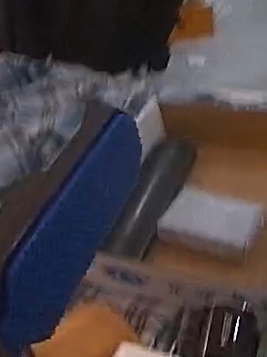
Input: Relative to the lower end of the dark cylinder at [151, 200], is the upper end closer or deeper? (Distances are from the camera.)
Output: deeper
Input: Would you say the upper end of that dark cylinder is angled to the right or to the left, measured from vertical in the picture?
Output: to the right
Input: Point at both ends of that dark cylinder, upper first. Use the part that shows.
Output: [183, 137] and [119, 262]
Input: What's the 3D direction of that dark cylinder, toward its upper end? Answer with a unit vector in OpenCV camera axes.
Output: [0.39, -0.64, 0.67]
